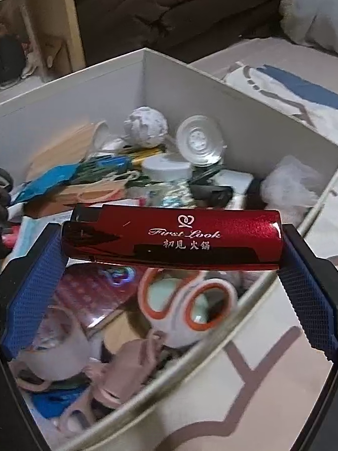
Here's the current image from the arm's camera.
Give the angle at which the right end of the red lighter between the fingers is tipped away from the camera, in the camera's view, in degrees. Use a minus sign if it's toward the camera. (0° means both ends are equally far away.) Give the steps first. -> Ends: right (284, 242); left (62, 229)
Axis, left to right (right, down, forward): x=1.00, y=0.06, z=-0.06
Result: -3
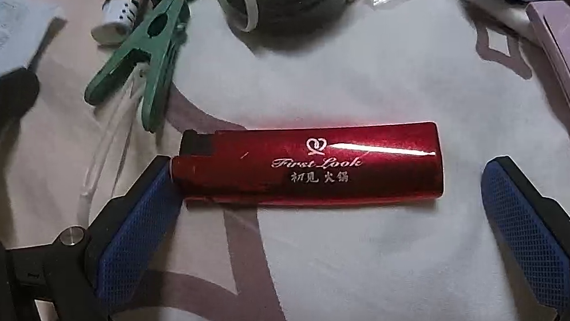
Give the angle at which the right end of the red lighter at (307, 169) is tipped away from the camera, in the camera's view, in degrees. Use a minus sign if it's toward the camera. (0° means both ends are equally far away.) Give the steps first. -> Ends: right (442, 155); left (171, 172)
Axis, left to right (right, down, forward): x=0.98, y=-0.06, z=-0.17
Result: -8
